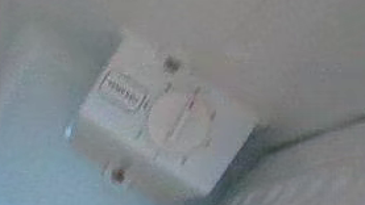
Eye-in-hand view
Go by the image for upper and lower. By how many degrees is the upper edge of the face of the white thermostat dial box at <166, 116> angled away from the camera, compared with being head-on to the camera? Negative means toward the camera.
8
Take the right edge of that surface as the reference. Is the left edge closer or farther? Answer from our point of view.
closer
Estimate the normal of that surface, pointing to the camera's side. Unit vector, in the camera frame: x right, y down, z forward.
x=0.20, y=-0.15, z=-0.97
